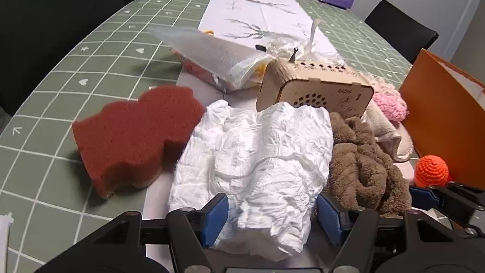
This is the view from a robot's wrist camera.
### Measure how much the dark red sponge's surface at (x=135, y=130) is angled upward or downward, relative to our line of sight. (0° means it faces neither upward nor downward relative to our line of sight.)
Up by 45 deg

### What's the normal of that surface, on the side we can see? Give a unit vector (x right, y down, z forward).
(0.20, -0.69, -0.70)

